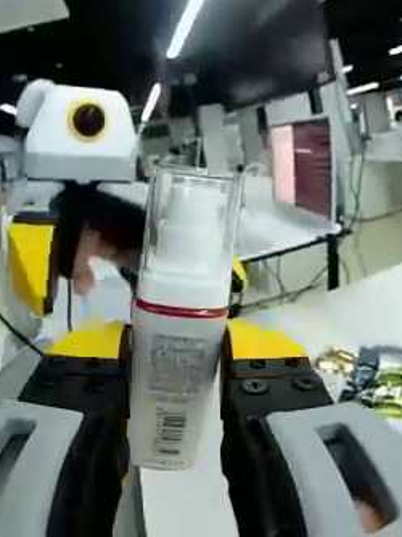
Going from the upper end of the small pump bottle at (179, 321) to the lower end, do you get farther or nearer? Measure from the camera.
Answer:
farther
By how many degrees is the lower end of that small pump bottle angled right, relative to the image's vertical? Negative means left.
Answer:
-7
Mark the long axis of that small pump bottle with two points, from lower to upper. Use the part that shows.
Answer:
(159, 468) and (197, 169)
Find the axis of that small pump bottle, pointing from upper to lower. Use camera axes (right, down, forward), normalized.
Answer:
x=-0.11, y=0.95, z=0.30
